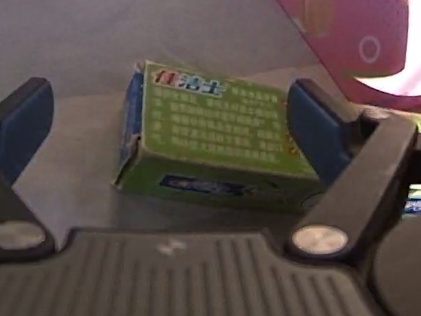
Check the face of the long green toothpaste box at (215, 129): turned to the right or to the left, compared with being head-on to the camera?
right
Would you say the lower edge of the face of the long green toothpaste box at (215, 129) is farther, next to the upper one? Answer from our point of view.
nope
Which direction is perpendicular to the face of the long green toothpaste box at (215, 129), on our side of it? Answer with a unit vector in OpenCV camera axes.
(0.39, -0.48, -0.78)
